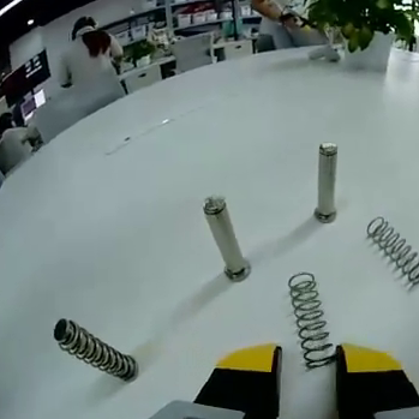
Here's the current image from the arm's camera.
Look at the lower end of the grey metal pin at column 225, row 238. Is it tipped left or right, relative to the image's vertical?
Right
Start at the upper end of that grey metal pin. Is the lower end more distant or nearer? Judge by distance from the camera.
More distant
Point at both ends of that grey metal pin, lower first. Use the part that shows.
column 242, row 280 and column 210, row 196
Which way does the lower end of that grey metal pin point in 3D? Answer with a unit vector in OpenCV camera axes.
(0.28, 0.73, 0.62)
